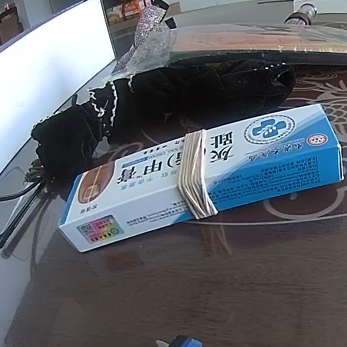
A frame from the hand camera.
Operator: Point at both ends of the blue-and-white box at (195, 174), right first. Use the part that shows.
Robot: (338, 136) and (58, 225)
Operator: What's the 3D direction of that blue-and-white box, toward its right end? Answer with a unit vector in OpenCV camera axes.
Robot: x=0.92, y=-0.28, z=-0.26
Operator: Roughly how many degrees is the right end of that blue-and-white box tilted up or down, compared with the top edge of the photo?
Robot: 18° up.
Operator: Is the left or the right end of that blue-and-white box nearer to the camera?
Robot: The right end.
